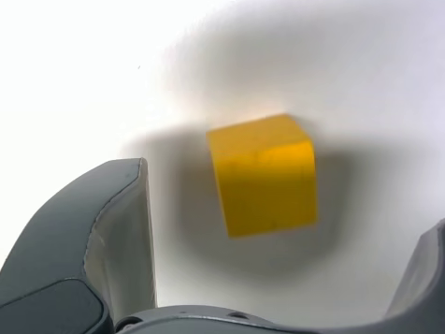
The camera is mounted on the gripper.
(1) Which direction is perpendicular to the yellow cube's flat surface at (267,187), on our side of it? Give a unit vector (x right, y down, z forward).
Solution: [0.15, 0.37, -0.92]
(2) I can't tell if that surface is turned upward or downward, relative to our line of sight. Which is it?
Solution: downward
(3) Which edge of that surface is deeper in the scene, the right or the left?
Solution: the right edge
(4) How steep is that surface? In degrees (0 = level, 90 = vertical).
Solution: 2°
